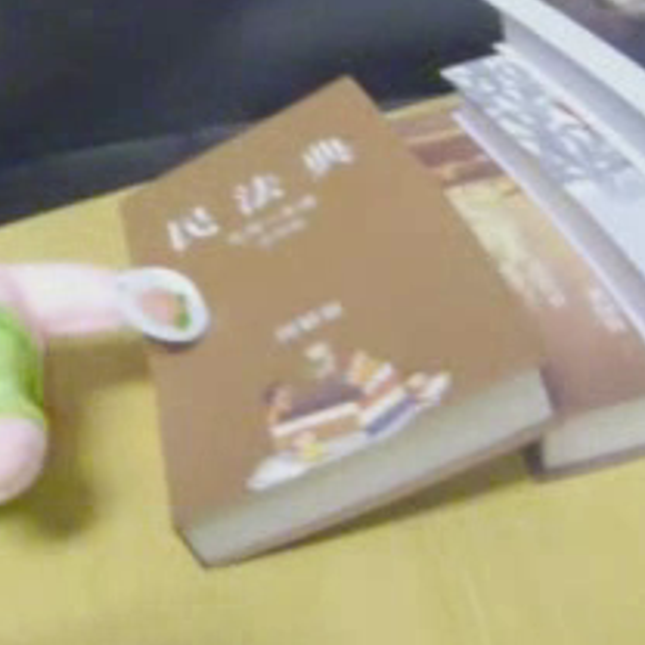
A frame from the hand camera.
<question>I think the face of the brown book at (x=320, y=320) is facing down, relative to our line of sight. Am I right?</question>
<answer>No.</answer>
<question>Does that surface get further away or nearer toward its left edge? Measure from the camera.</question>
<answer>Further away.</answer>
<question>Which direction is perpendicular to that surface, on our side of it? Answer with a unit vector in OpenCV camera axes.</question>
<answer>[-0.38, -0.66, -0.65]</answer>
